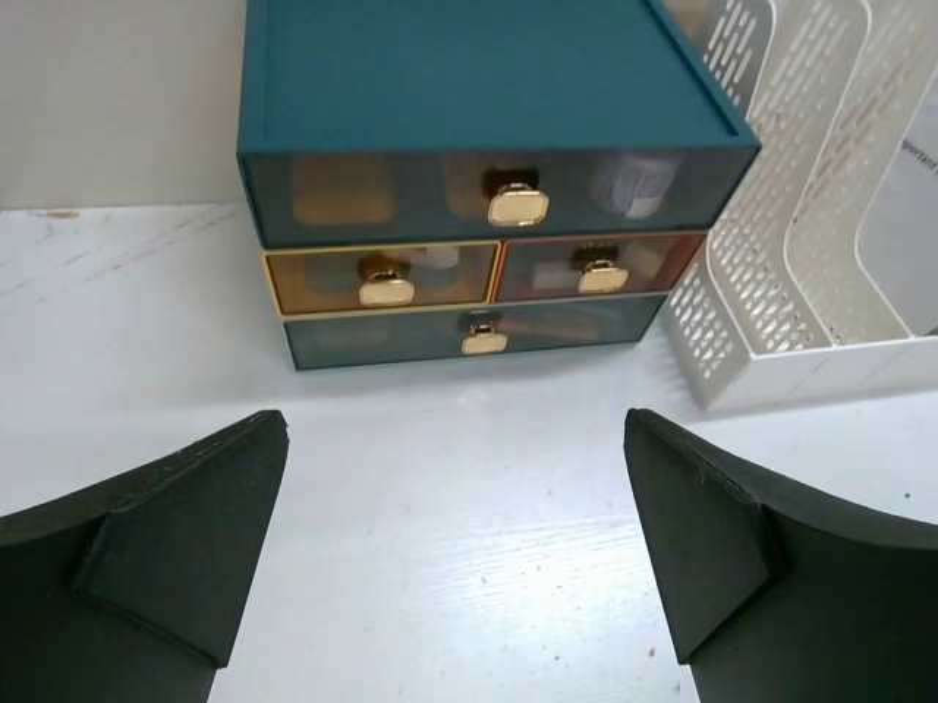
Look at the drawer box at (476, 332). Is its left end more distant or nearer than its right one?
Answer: Nearer
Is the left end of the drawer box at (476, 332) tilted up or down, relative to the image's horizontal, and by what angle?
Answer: 5 degrees down
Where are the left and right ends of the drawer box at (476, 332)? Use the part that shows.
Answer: (286, 347) and (666, 317)
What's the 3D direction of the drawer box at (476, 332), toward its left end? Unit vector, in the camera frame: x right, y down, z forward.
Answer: x=-0.98, y=0.09, z=-0.18
